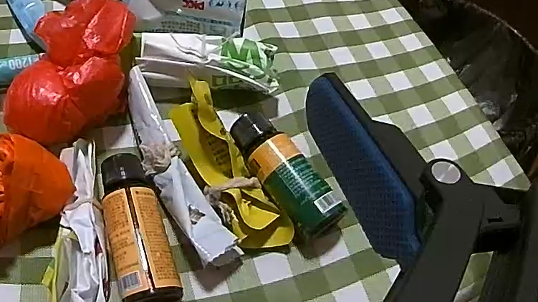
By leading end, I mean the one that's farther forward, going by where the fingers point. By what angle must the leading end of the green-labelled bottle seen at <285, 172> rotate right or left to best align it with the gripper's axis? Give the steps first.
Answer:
Ends: upper <239, 117>; lower <331, 227>
Axis, lower to upper (right, down, forward): x=-0.59, y=-0.72, z=0.37
Fingers: x=-0.29, y=-0.64, z=0.71
Result: turn it 24 degrees right
